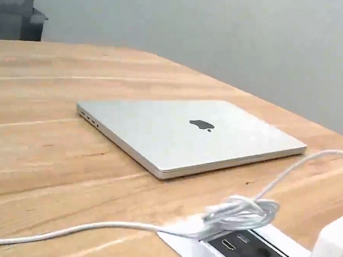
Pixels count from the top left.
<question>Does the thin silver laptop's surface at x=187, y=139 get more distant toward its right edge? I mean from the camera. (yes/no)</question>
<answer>Yes.</answer>
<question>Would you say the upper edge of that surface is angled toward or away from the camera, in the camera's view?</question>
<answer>Away from the camera.</answer>
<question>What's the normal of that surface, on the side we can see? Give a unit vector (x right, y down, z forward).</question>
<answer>(0.19, -0.92, -0.35)</answer>
